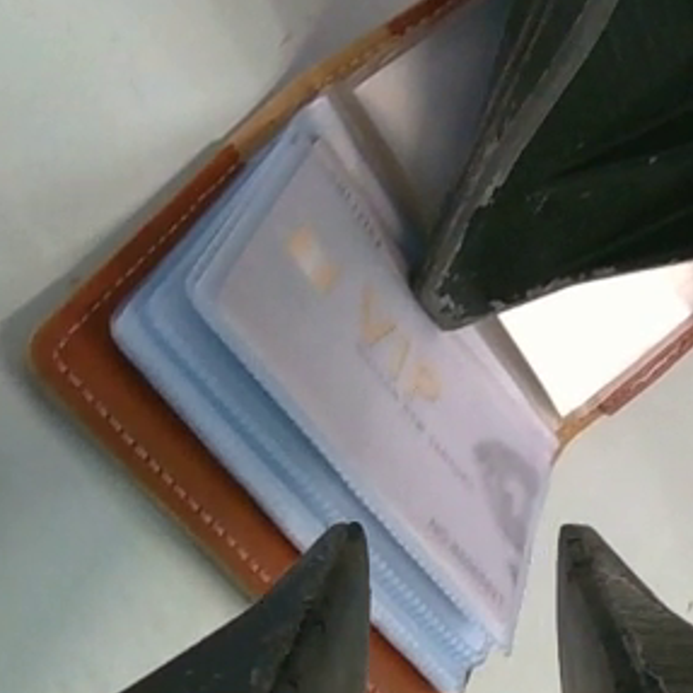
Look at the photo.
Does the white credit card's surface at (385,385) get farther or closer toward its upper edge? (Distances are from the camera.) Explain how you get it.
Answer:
Normal (right, down, forward): [0.72, -0.28, -0.63]
Result: Farther
